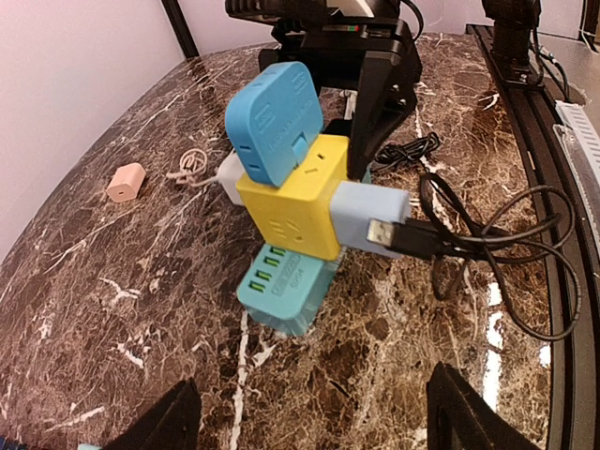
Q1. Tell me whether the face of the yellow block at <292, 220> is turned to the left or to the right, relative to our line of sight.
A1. Left.

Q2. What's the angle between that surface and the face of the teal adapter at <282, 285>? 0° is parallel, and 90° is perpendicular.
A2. 81°.

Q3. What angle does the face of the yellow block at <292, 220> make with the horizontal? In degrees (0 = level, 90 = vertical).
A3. 87°.

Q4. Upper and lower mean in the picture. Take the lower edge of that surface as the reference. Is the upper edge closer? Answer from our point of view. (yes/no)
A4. Yes.

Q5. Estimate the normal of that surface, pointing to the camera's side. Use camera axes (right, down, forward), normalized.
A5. (-0.42, 0.71, -0.56)

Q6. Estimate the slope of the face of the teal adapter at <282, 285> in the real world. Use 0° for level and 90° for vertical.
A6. 6°.

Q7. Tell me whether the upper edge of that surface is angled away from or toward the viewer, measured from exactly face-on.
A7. Away.

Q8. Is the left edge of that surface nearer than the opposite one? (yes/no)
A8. No.

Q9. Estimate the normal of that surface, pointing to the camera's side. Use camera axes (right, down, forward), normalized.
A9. (-0.22, -0.55, -0.81)

